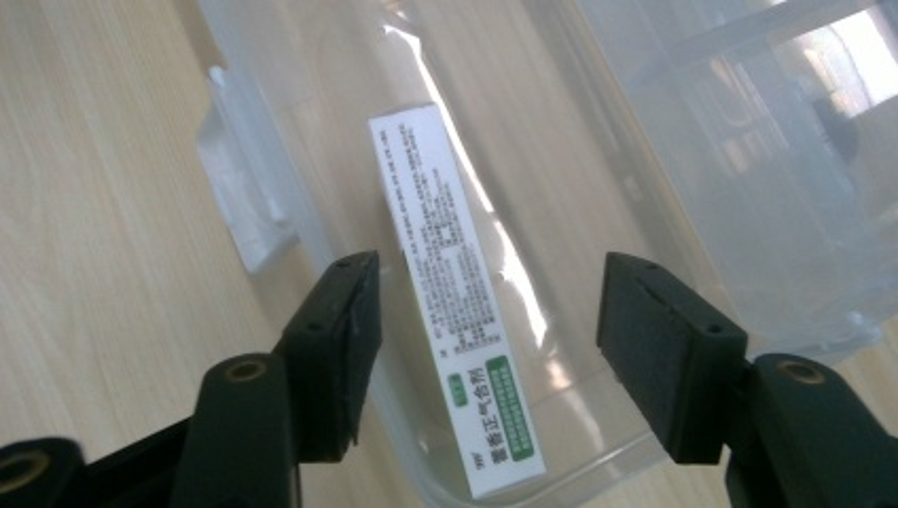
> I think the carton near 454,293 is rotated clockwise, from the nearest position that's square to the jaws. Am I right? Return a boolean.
false
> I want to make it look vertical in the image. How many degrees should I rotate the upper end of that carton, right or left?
turn it 16 degrees right
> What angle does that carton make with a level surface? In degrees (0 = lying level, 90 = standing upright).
0 degrees
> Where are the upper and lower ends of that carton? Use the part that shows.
401,111 and 511,489
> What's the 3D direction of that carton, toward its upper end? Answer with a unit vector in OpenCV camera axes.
x=-0.28, y=-0.96, z=0.09
